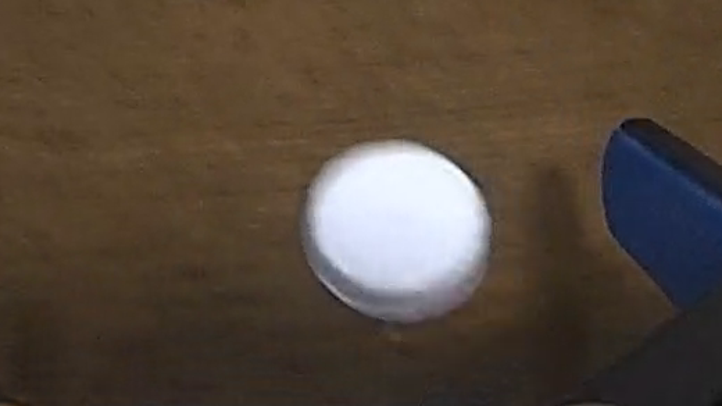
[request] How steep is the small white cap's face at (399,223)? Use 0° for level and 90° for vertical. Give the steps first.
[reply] Normal (right, down, forward): x=0.03, y=-0.48, z=-0.88
Up: x=0.03, y=-0.51, z=-0.86
Result: 2°
